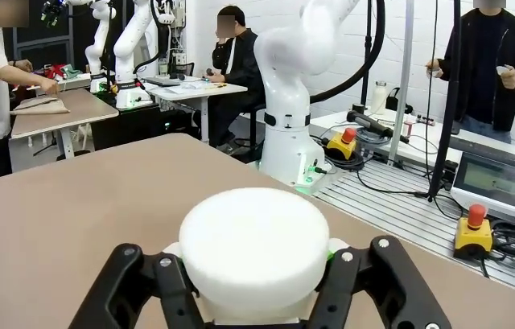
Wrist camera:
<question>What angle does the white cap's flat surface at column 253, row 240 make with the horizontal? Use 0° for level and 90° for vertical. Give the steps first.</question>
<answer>Normal (right, down, forward): (-0.05, -0.86, -0.50)
Up: (0.01, -0.91, -0.41)
Result: 7 degrees</answer>
